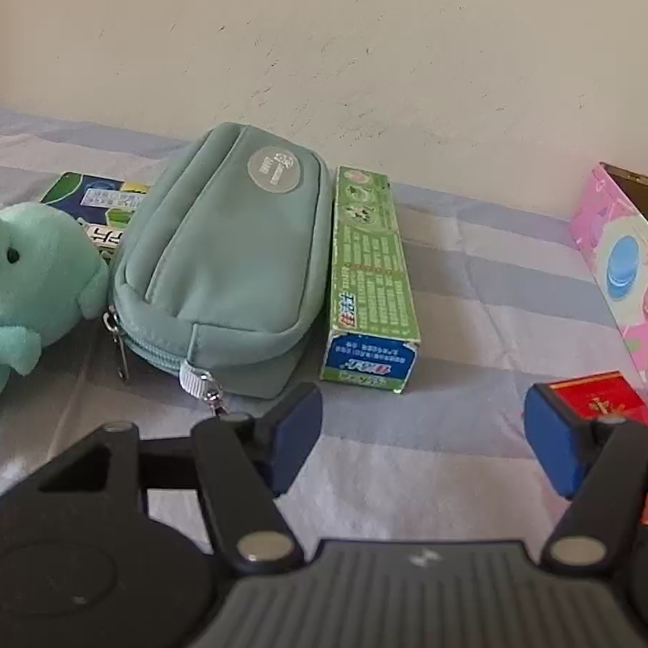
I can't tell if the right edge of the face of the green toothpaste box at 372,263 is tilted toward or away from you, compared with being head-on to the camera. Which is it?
Away
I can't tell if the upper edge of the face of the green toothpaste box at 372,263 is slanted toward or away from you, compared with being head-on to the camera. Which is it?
Away
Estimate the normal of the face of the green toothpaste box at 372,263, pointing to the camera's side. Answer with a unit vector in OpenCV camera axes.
[0.18, -0.78, -0.60]
